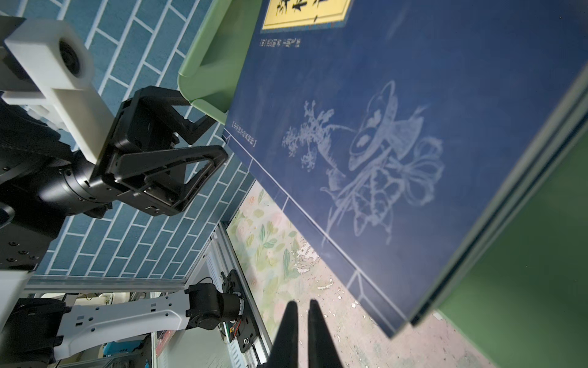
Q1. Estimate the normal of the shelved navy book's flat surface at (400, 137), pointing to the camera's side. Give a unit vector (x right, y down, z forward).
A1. (-0.76, -0.14, -0.64)

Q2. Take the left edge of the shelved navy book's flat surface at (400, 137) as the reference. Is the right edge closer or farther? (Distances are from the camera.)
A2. closer

